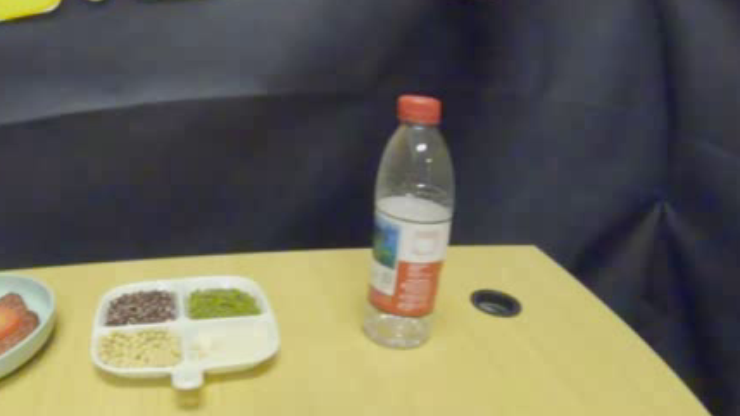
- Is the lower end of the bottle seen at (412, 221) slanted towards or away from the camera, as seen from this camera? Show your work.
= Ends: lower (394, 347); upper (417, 95)
Axis, upper to lower (right, down, forward): (-0.09, 0.98, 0.18)
Result: away
